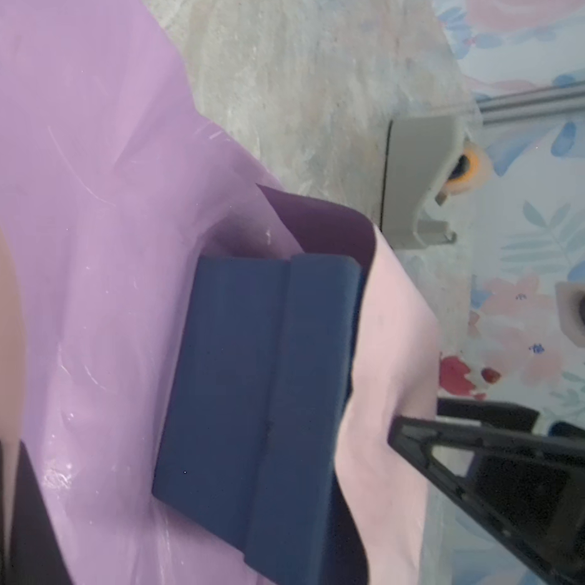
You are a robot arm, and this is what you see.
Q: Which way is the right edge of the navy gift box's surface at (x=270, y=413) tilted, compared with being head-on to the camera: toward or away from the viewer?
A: toward
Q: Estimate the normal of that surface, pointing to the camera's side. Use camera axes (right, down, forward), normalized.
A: x=-0.23, y=-0.23, z=-0.94
